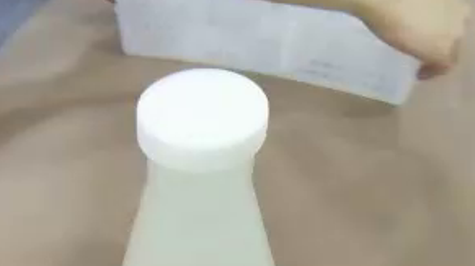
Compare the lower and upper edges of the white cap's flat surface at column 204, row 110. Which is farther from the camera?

The upper edge.

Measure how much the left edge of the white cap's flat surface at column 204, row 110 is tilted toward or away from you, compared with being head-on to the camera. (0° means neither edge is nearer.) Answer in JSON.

{"direction": "toward", "degrees": 1}

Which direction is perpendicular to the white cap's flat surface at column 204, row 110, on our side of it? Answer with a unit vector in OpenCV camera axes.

x=0.05, y=-0.72, z=-0.69

